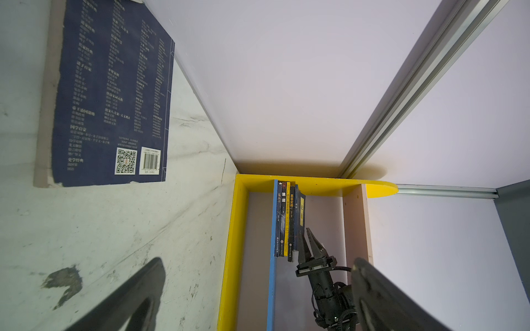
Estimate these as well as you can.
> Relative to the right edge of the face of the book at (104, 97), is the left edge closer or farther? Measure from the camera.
closer
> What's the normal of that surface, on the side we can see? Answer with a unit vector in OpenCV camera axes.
(0.99, 0.03, -0.12)
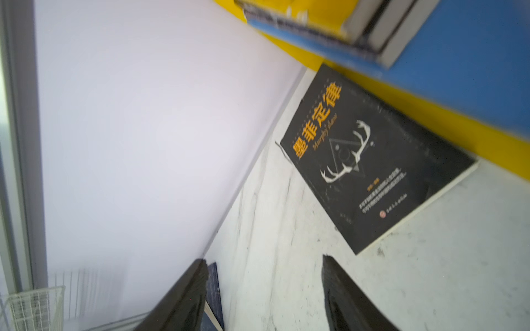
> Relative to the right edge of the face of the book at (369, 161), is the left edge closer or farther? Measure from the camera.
farther
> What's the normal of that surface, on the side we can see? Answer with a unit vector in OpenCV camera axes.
(-0.82, -0.02, -0.57)
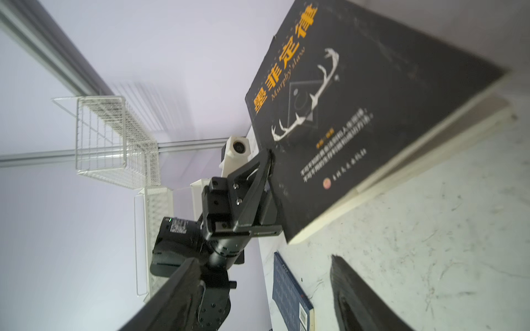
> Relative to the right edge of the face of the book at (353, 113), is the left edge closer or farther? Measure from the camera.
farther
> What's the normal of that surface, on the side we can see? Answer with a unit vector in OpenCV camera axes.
(-0.79, -0.15, -0.59)
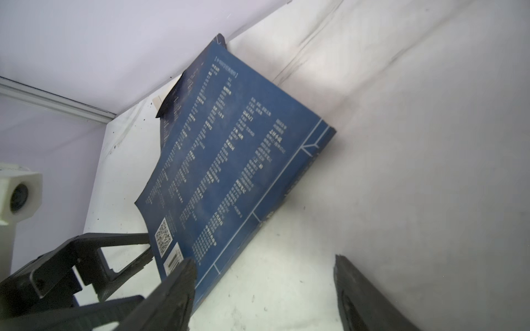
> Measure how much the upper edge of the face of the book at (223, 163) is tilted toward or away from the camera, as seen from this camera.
away by 11 deg
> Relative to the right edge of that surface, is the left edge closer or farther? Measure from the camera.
farther
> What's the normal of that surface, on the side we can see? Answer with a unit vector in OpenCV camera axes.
(-0.56, -0.12, -0.82)
